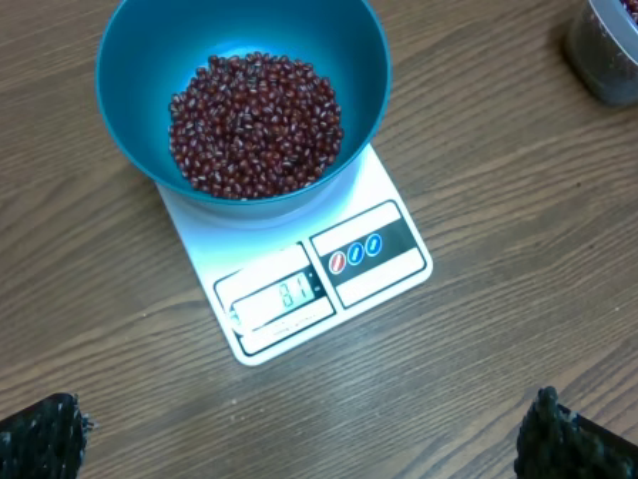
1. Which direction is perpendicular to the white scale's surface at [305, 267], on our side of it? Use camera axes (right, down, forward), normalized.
x=0.11, y=-0.18, z=-0.98
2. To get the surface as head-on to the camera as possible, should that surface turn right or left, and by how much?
turn it left by 4°
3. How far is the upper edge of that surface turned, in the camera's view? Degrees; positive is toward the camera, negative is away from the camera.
-7
